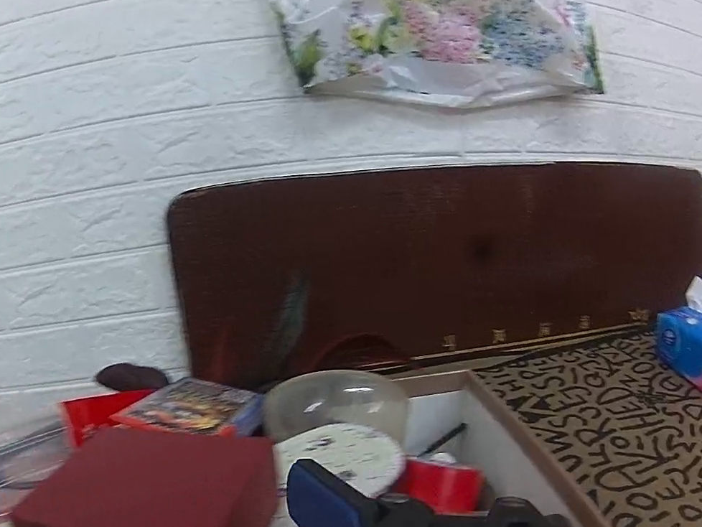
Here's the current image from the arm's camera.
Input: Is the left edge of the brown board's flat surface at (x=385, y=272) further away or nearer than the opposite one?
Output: nearer
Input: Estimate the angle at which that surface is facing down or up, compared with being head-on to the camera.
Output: 10° down
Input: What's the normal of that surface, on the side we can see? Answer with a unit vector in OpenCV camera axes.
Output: (0.25, 0.15, -0.96)
